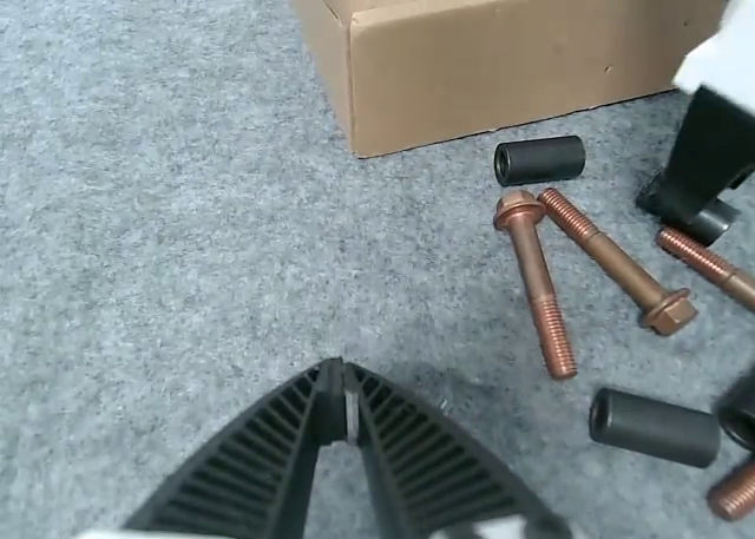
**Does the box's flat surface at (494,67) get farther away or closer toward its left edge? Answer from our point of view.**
Closer

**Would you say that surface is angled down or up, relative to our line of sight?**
Down

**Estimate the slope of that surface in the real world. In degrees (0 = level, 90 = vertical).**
88 degrees

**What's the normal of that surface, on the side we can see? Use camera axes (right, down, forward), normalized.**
(0.29, 0.83, -0.48)

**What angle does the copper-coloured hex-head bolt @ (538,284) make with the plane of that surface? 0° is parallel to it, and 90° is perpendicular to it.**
79 degrees

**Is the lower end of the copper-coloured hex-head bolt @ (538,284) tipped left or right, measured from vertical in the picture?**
Right

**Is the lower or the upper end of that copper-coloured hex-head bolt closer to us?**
The lower end

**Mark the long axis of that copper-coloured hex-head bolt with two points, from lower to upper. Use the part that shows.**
(564,379) and (513,191)

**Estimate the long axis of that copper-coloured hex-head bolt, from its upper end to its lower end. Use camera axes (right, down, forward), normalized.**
(0.12, 0.89, -0.44)

